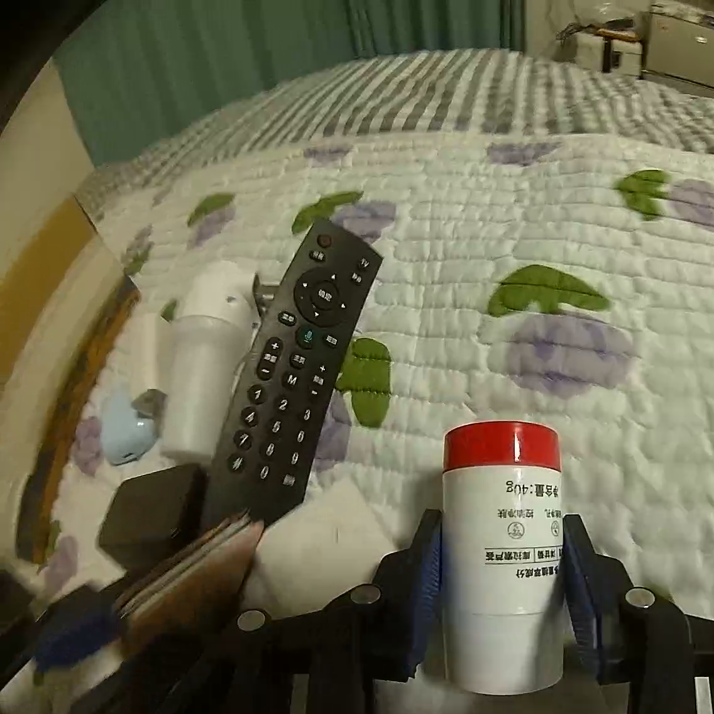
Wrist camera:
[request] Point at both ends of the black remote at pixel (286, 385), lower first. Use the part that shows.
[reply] (241, 547) and (356, 231)
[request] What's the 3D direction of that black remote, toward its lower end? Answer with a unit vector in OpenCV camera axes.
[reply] (-0.31, 0.87, -0.38)
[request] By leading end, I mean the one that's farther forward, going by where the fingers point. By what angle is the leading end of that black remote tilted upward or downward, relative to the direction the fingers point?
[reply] 56 degrees up
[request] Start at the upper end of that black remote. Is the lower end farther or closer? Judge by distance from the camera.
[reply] closer
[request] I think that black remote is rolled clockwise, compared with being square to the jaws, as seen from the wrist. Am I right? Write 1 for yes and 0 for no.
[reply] 1
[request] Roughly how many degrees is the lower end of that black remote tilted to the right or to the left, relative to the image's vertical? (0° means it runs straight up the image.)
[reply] 20 degrees left
